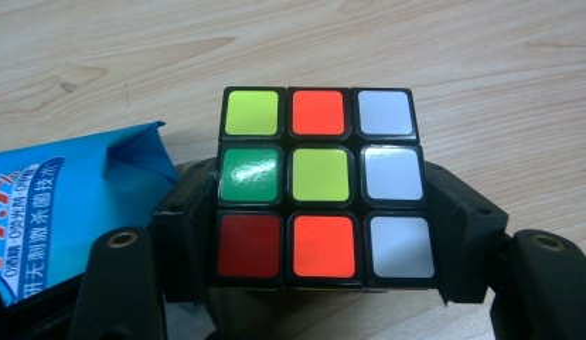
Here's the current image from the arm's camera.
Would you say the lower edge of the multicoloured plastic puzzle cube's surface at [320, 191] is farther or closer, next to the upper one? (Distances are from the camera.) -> closer
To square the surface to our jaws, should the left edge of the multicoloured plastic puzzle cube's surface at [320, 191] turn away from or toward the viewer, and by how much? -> turn it 1 deg toward the viewer
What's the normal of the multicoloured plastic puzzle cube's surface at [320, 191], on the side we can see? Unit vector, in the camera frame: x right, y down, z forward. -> (0.01, -0.36, -0.93)
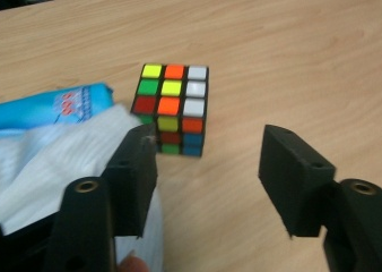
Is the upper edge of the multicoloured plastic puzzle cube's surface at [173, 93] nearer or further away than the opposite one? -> further away
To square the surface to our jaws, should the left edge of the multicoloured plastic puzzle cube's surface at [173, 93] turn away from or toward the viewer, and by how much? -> turn it 1 deg toward the viewer
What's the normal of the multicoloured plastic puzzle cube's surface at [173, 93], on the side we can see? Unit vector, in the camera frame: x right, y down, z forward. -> (0.00, -0.53, -0.85)
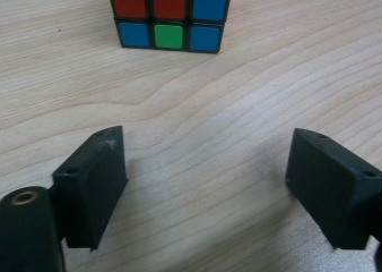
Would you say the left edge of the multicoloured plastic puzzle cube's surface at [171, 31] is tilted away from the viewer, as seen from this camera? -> yes
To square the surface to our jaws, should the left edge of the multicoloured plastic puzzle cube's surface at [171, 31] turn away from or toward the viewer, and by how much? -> turn it 5 deg toward the viewer
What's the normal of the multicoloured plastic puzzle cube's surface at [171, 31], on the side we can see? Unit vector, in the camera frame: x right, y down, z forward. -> (-0.07, 0.87, -0.48)
